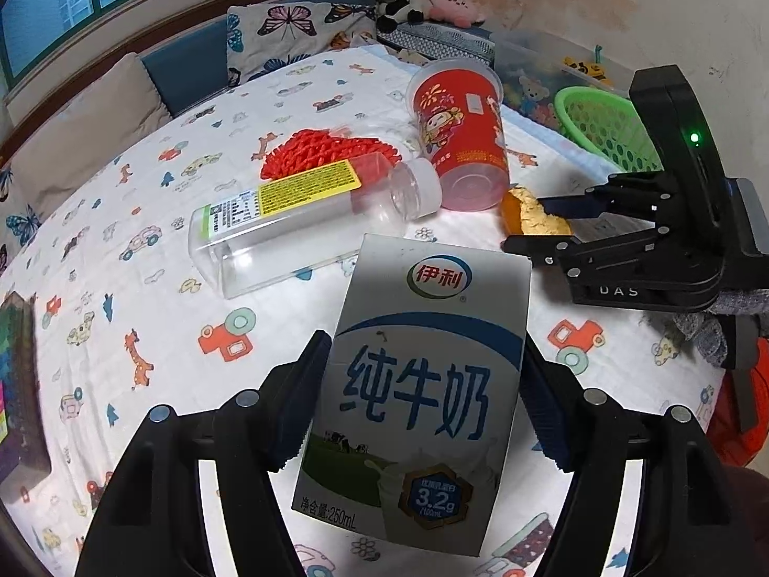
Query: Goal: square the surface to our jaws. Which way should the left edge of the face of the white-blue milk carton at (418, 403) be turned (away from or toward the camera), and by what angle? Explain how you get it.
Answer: Normal (right, down, forward): x=-0.13, y=-0.46, z=-0.88
Line between the fingertips: x=1.00, y=0.01, z=-0.09
Result: turn it toward the camera by 3 degrees
